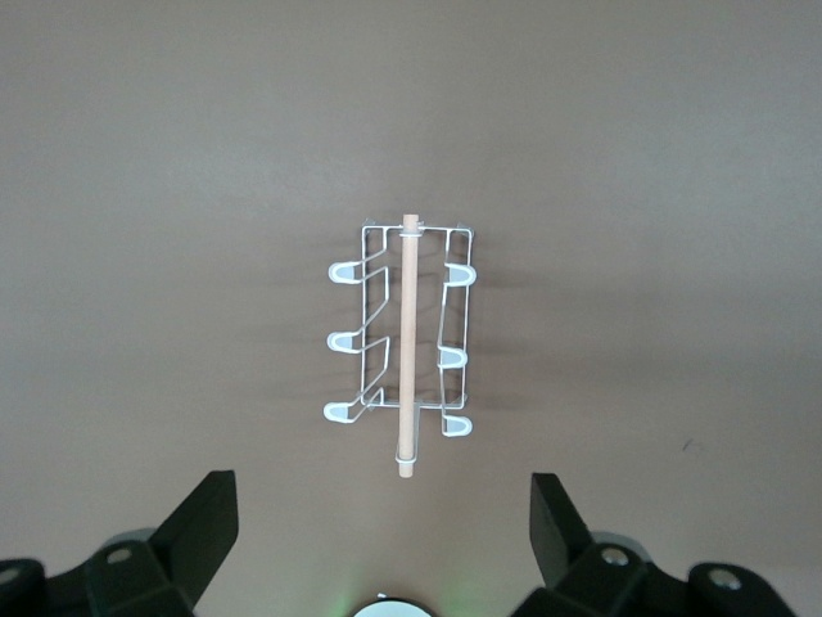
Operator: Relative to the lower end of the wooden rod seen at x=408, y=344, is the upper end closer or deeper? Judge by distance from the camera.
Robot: closer
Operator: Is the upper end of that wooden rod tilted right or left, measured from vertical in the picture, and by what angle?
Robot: right by 1°
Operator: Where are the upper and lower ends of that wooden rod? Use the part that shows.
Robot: x=411, y=215 and x=405, y=477
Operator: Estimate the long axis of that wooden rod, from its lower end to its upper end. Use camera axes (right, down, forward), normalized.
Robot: [0.02, -0.98, -0.18]
